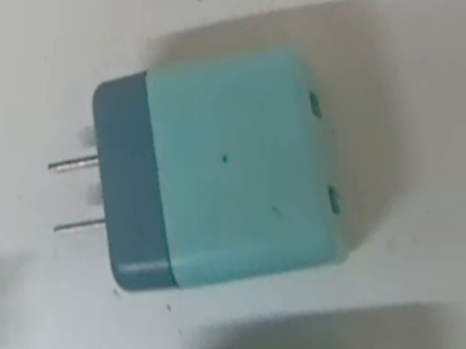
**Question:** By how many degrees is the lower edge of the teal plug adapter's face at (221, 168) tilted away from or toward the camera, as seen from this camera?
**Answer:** Toward the camera by 4°.

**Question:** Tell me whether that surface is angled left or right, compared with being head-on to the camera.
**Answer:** Left.

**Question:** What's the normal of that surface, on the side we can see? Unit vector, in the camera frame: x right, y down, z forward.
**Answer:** (-0.14, -0.06, -0.99)

